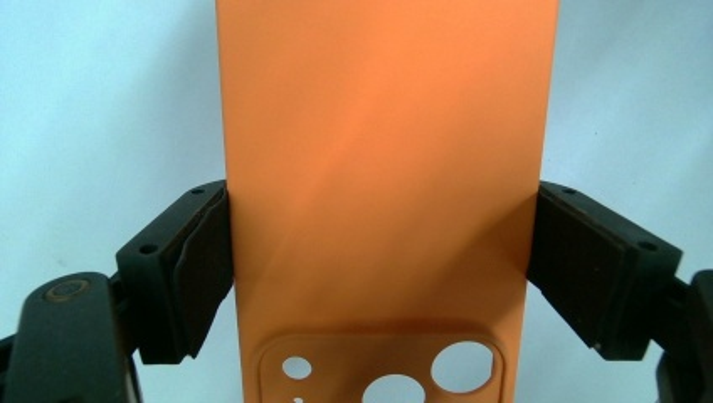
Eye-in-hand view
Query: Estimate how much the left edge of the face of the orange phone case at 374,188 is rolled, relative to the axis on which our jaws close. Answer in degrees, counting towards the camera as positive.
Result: 1
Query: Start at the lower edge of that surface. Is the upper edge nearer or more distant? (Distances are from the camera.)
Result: nearer
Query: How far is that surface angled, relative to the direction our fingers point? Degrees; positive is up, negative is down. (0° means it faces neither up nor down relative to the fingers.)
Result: 6
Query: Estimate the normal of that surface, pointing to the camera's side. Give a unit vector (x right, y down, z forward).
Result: x=0.02, y=0.20, z=-0.98
